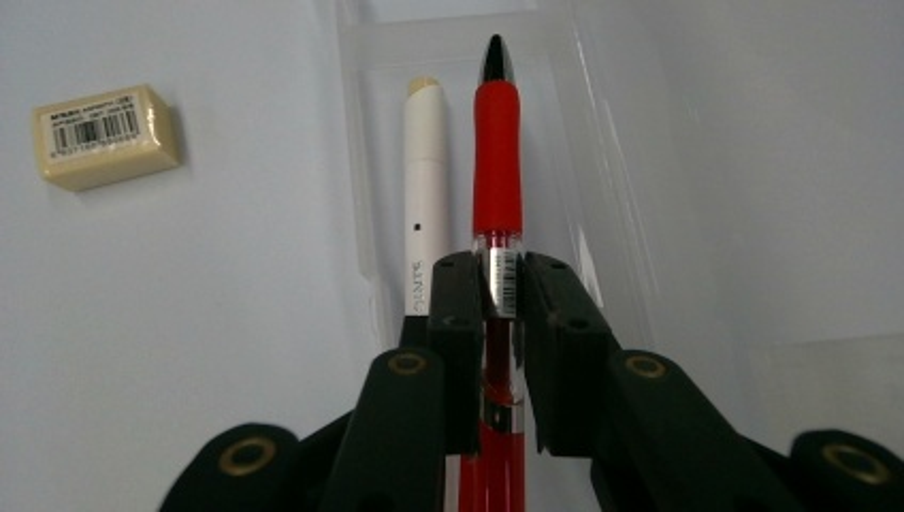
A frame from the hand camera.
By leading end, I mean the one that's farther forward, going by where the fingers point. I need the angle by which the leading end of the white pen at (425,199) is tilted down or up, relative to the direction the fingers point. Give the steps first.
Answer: Ends: upper (427,77); lower (423,314)
Axis, lower to upper (right, down, forward): (0.00, -0.97, 0.24)
Fingers: (-0.01, -0.31, 0.95)
Result: Up by 58°
